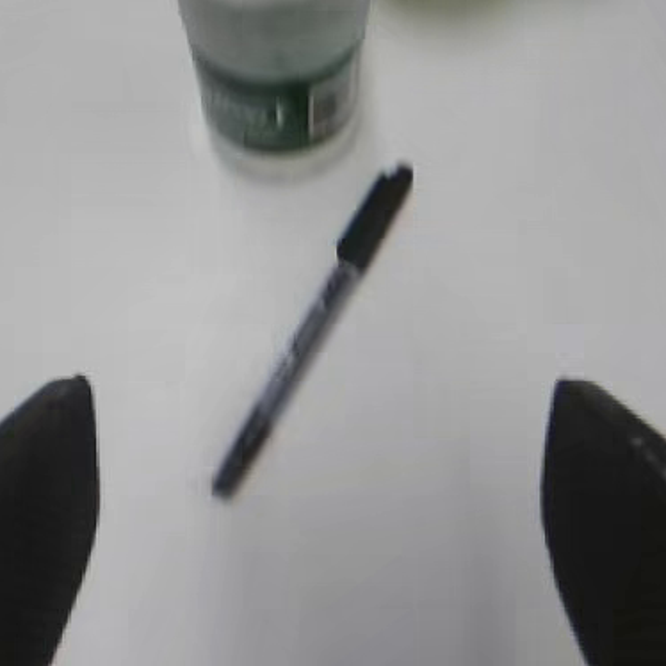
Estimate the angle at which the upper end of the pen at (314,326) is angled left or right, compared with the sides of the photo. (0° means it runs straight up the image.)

29 degrees right

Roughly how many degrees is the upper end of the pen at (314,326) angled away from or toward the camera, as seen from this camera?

15 degrees away

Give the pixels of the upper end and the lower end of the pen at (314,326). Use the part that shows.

(404,164) and (219,497)

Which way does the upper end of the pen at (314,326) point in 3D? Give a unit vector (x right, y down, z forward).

x=0.47, y=-0.85, z=0.24

